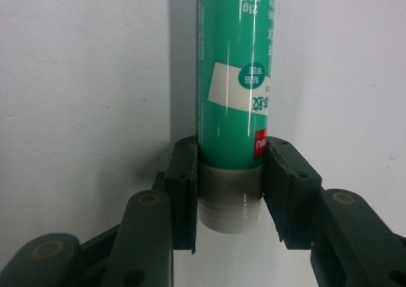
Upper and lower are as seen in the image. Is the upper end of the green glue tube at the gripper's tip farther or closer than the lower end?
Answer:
Closer.
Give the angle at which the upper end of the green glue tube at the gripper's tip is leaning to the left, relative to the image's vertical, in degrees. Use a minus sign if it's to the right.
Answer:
-2
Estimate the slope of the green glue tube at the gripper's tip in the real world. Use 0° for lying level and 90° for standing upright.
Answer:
1 deg.
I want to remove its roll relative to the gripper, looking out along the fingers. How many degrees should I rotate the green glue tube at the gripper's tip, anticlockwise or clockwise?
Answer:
0 deg.
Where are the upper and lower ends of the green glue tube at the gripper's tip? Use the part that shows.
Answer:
(x=236, y=0) and (x=227, y=232)
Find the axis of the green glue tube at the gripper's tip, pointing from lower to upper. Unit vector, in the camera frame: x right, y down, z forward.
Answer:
(0.01, -0.96, -0.27)
